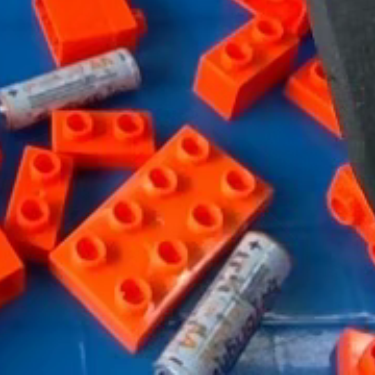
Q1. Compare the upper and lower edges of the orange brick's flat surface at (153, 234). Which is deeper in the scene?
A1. upper

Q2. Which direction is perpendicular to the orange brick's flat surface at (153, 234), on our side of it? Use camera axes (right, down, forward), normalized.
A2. (0.15, -0.49, -0.86)

